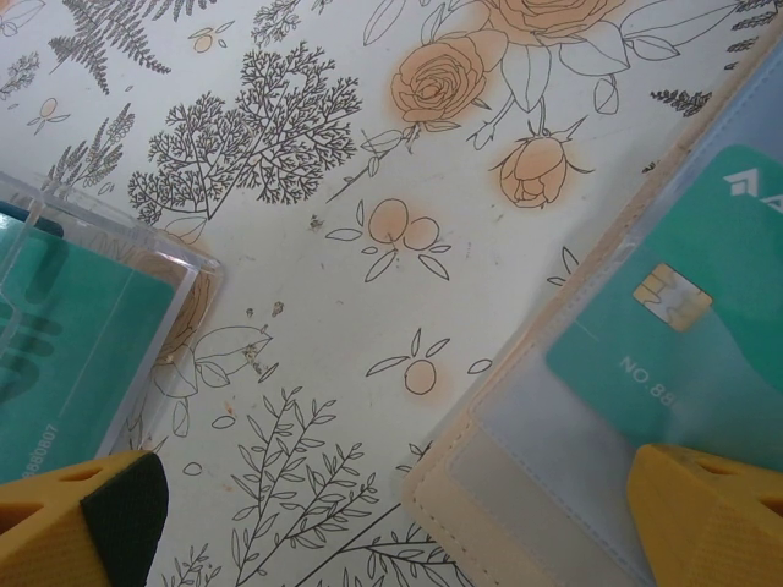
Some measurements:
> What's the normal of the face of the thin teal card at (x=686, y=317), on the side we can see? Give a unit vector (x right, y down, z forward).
[-0.45, -0.28, -0.85]
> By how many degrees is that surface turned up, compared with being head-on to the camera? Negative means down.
14
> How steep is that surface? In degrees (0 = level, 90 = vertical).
10 deg
